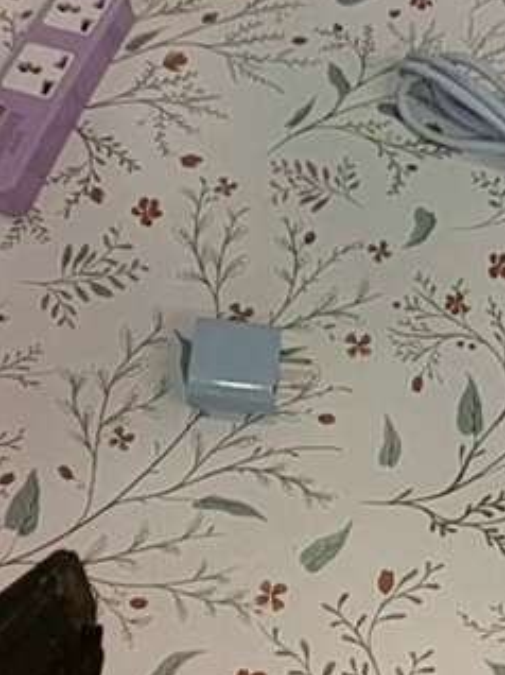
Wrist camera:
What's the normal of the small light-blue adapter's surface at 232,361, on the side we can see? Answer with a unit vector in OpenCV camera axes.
[0.00, -0.35, -0.94]
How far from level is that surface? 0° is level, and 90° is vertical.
3 degrees
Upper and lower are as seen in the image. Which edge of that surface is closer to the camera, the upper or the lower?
lower
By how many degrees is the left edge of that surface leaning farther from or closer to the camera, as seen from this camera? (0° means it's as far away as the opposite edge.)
1 degree farther
